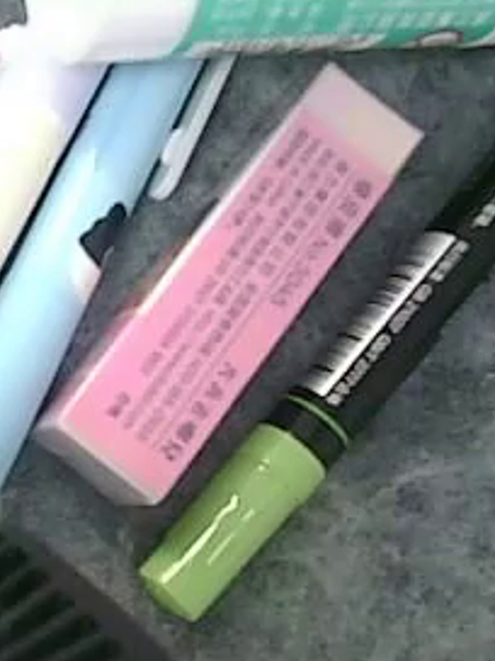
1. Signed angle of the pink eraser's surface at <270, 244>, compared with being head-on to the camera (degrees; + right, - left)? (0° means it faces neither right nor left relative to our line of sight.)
22
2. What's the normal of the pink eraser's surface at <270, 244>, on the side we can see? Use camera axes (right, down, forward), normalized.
[0.35, -0.06, -0.94]
